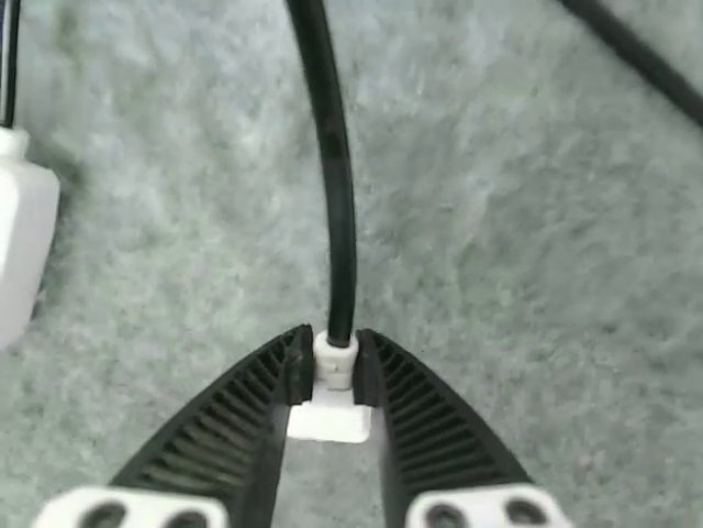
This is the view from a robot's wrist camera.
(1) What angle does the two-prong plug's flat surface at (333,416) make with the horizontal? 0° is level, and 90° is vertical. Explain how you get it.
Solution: Normal (right, down, forward): (-0.01, 0.23, -0.97)
Up: (0.00, 0.24, -0.97)
Result: 1 degree
